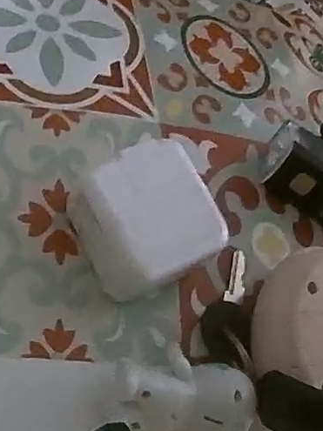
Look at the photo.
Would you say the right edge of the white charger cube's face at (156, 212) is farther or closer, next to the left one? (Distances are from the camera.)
farther
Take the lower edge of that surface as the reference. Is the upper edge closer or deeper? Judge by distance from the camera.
deeper
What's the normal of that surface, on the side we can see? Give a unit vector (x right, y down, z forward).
x=0.39, y=-0.38, z=-0.84
